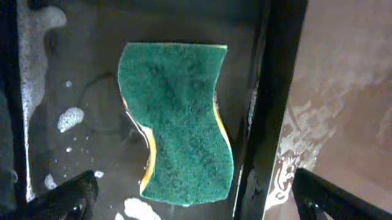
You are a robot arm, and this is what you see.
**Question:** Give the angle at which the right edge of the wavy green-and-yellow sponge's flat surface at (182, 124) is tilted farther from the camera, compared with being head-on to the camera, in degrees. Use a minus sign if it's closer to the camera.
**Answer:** 2

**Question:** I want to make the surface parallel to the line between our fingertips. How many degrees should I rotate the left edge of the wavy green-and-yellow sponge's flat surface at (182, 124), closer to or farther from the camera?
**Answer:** Turn it 6° farther from the camera.

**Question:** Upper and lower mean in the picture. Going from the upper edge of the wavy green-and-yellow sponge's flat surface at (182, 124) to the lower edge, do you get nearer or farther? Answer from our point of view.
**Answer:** Farther.

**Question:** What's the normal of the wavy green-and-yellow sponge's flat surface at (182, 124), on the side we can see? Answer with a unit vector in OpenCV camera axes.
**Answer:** (0.09, 0.19, -0.98)

